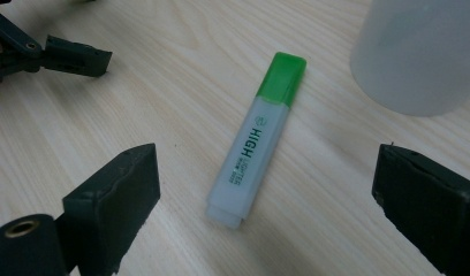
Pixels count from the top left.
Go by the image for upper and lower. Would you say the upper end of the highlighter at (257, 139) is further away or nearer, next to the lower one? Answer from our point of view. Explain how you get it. Ends: upper (293, 54); lower (221, 223)
Axis, lower to upper (right, down, forward): (0.40, -0.87, 0.30)
Result: further away
